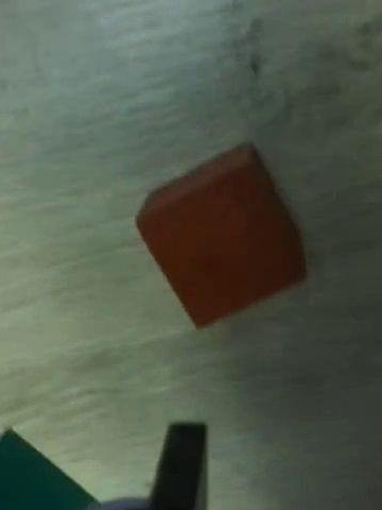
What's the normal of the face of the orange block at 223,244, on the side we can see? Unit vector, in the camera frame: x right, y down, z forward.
(-0.08, 0.27, -0.96)
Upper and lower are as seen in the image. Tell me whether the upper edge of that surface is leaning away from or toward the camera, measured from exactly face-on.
Toward
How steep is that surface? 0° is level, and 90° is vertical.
0 degrees
